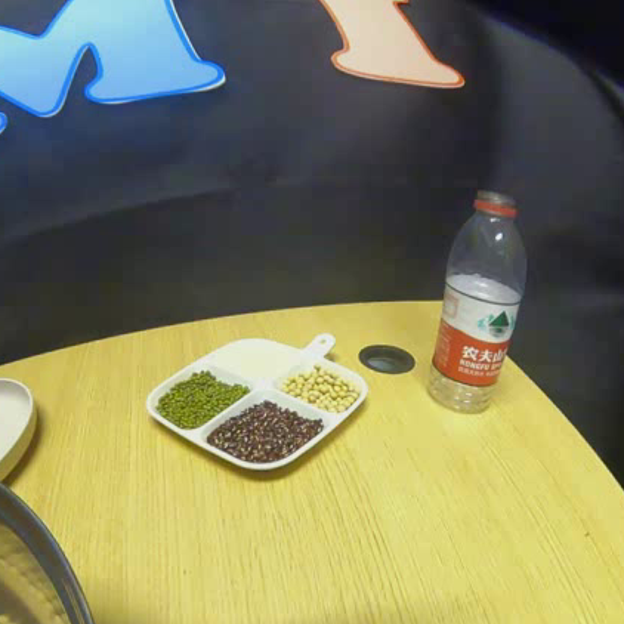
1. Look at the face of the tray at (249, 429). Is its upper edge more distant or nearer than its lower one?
More distant
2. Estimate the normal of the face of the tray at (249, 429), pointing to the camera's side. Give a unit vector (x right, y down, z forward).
x=-0.04, y=-0.90, z=-0.44
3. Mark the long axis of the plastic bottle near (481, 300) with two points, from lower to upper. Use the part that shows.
(452, 409) and (496, 192)
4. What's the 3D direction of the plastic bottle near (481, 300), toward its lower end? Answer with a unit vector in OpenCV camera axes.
x=-0.07, y=0.95, z=0.30
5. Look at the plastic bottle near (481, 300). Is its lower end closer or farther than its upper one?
Farther
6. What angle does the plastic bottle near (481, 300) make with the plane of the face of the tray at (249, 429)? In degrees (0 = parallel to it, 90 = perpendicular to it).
79 degrees
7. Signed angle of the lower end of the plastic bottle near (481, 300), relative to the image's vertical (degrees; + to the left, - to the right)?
11
